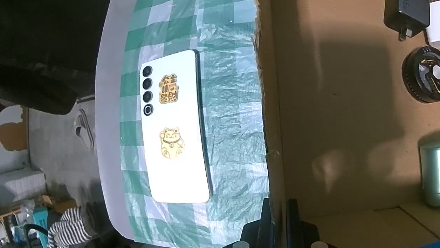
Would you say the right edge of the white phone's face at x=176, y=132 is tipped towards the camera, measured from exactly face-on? Yes
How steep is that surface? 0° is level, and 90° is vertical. 1°
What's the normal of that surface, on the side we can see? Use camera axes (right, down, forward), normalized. (-0.30, 0.01, -0.95)
